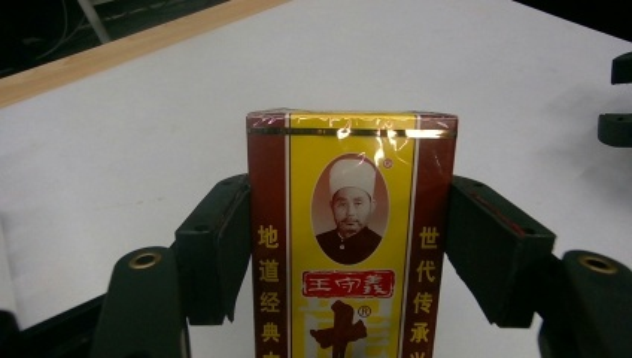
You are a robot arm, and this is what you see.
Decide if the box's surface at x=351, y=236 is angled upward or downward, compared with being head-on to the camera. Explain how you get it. Normal (right, down, forward): x=0.00, y=0.20, z=-0.98
Result: Down
